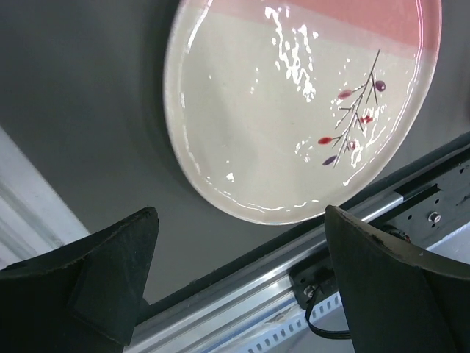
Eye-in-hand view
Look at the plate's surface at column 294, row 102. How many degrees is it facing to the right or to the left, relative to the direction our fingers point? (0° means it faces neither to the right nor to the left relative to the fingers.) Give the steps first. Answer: Normal (right, down, forward): x=0.38, y=0.45, z=-0.81
Fingers: x=0.02, y=-0.76, z=0.65
Result: 25° right.
